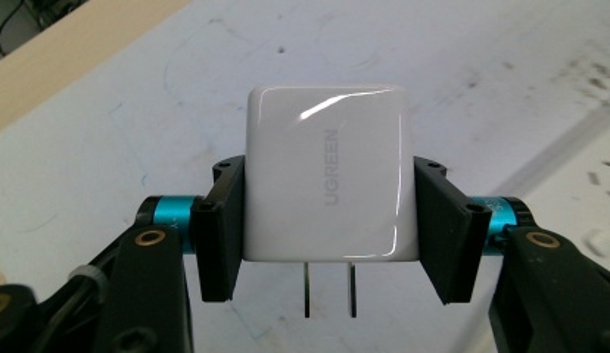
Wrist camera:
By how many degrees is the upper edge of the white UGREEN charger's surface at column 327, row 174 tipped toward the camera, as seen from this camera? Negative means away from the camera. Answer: -10
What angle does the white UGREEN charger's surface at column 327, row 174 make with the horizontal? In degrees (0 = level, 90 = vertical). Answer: 5°
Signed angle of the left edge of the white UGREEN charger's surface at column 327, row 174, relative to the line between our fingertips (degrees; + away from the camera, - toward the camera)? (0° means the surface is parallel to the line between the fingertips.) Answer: 2
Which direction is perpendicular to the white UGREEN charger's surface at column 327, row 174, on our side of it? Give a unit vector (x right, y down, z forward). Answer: x=0.00, y=-0.17, z=-0.99
